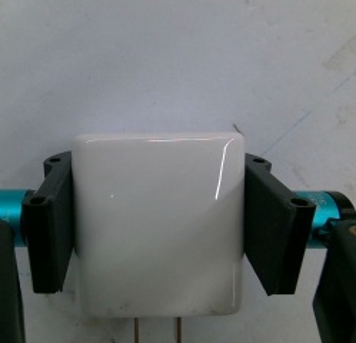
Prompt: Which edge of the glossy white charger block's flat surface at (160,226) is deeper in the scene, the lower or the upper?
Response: lower

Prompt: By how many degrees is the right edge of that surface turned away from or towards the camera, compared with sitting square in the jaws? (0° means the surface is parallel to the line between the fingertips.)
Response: towards by 1 degree

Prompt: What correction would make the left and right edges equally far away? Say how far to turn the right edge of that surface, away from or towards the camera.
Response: turn it towards the camera by 5 degrees

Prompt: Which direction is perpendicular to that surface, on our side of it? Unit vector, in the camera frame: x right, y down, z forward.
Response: [0.15, 0.08, -0.99]

